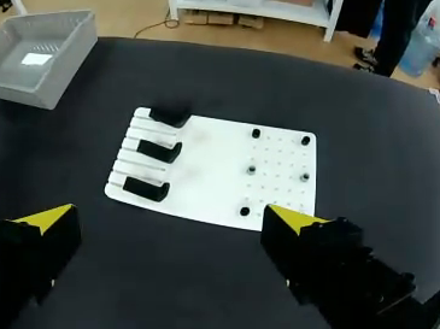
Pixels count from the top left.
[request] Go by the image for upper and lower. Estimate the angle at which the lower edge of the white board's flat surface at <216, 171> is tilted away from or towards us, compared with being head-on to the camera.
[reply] Towards by 21 degrees
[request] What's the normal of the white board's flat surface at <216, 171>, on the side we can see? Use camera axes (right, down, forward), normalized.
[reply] [0.02, -0.38, -0.92]
